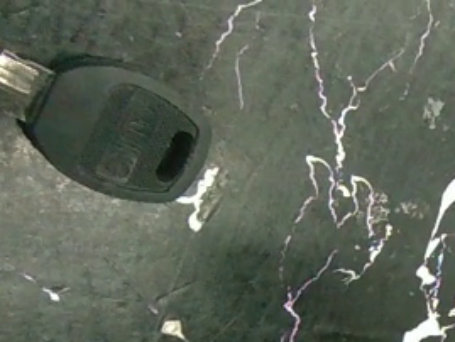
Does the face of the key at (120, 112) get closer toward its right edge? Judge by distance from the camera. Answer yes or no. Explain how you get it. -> Normal (right, down, forward): x=0.28, y=0.33, z=-0.90
Result: No.
